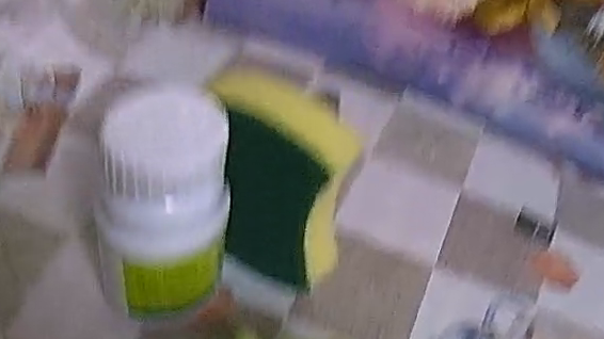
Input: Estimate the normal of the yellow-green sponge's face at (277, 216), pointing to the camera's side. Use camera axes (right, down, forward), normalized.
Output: [-0.44, 0.58, -0.68]
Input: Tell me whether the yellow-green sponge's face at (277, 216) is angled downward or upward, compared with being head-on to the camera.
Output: down
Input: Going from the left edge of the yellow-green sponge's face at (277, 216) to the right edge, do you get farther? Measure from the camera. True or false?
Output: false
